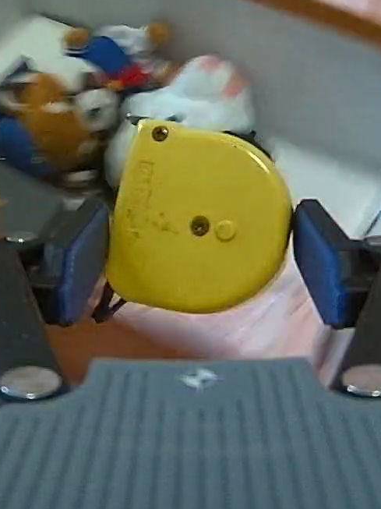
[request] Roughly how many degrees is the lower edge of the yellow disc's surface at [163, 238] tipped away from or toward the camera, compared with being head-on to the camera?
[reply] 1° away
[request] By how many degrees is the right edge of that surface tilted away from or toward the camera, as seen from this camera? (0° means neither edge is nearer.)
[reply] 8° toward
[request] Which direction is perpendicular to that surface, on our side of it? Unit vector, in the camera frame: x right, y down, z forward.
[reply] [-0.09, 0.04, -0.99]
